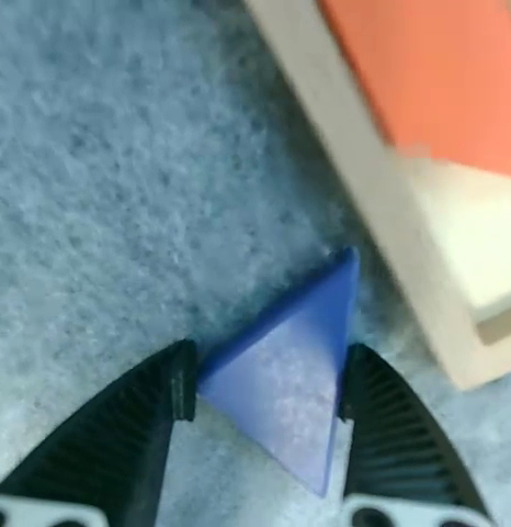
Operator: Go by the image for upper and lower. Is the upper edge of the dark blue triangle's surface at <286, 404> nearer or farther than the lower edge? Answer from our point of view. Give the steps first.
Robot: Normal (right, down, forward): [0.02, 0.37, -0.93]
Result: Nearer.
